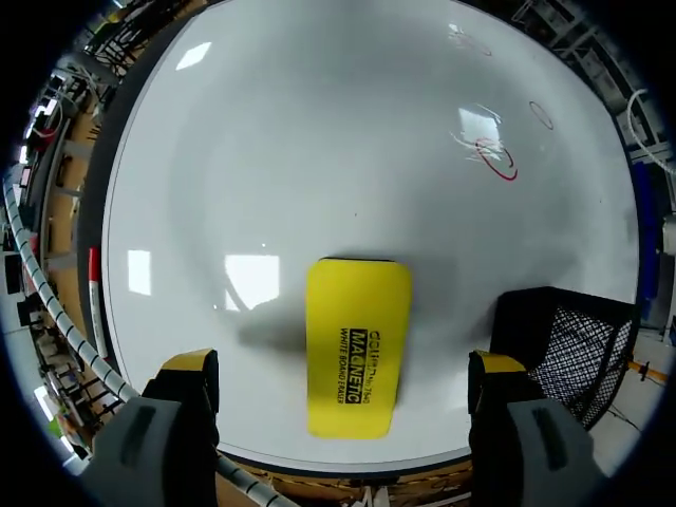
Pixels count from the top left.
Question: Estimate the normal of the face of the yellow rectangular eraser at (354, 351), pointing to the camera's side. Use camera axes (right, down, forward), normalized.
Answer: [-0.04, -0.01, -1.00]

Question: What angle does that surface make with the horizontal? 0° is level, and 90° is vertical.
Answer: 1 degree

